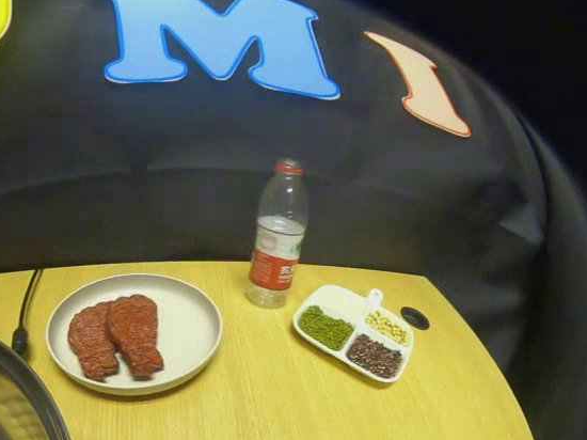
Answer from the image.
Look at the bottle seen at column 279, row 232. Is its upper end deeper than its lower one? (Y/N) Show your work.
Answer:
Ends: upper column 289, row 158; lower column 262, row 307
Axis, lower to upper (right, down, forward): (0.20, -0.97, -0.16)
Result: N
